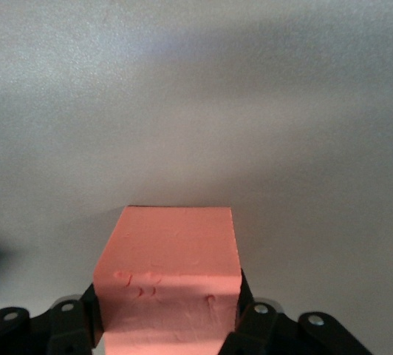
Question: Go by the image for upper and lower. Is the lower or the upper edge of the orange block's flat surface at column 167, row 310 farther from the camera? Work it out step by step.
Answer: Normal (right, down, forward): x=0.01, y=0.34, z=-0.94
Result: the lower edge

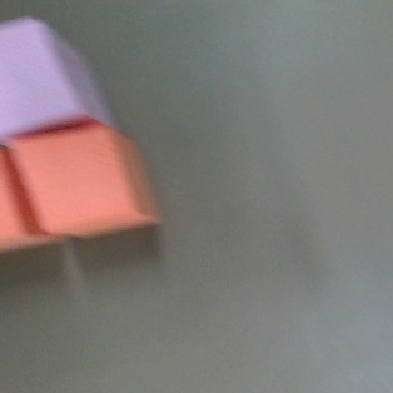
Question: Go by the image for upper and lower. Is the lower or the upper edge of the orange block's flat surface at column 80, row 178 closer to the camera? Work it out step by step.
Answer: Normal (right, down, forward): x=-0.11, y=-0.12, z=-0.99
Result: the lower edge

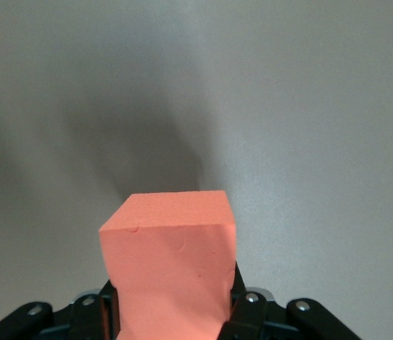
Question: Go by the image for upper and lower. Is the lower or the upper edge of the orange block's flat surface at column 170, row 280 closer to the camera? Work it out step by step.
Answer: Normal (right, down, forward): x=-0.01, y=0.20, z=-0.98
Result: the upper edge

